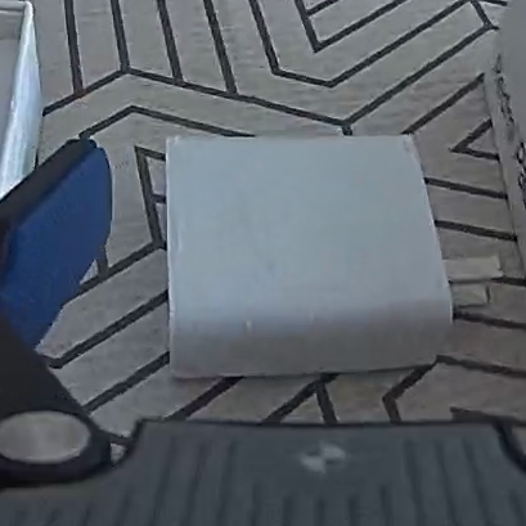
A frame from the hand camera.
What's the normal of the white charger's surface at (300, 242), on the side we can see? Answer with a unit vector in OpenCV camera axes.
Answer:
x=0.08, y=-0.53, z=-0.84
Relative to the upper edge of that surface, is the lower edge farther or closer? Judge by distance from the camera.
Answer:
closer
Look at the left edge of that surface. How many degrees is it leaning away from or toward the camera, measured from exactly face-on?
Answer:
8 degrees toward
